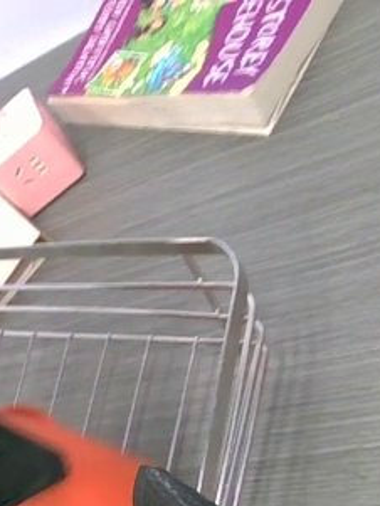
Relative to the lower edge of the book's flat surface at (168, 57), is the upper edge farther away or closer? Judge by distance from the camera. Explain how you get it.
Normal (right, down, forward): [-0.40, -0.58, -0.71]
Result: farther away
